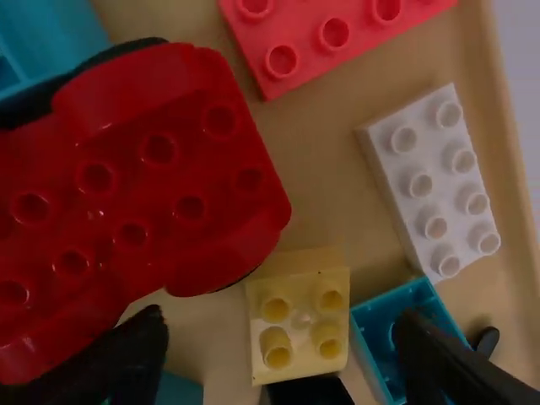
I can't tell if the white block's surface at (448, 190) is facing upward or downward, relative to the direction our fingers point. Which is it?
upward
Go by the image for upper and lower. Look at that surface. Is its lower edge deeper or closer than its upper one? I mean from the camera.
deeper
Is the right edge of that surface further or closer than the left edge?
further
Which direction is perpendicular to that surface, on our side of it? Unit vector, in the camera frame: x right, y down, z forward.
x=0.16, y=0.20, z=-0.97
